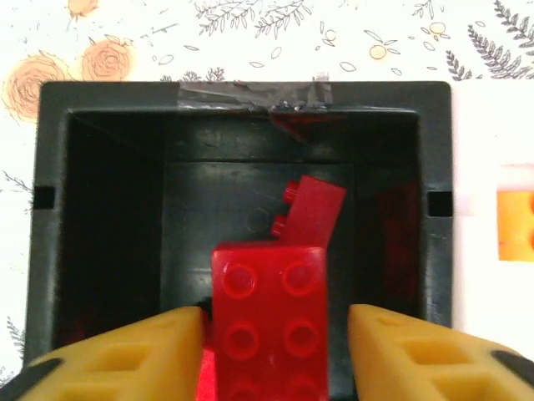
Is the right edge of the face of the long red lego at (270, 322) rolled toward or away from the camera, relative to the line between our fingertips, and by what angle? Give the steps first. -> Normal (right, down, forward): (0.01, 0.00, -1.00)
Line between the fingertips: (1.00, -0.02, -0.02)
Result: Away by 2 deg
